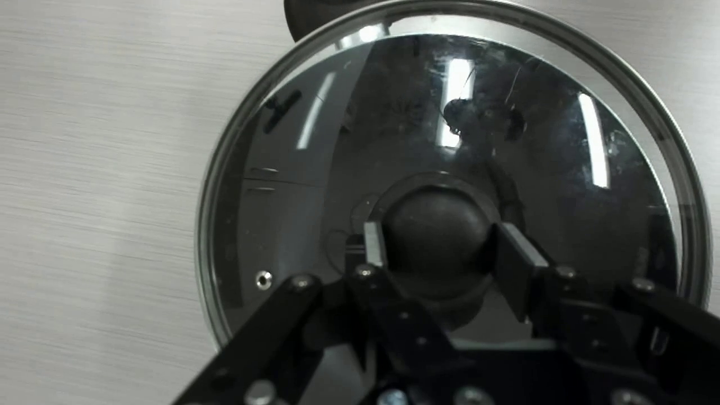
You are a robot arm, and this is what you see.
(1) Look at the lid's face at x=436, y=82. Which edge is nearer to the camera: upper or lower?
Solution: lower
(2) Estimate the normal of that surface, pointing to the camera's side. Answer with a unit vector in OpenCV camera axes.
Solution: [-0.09, -0.09, -0.99]
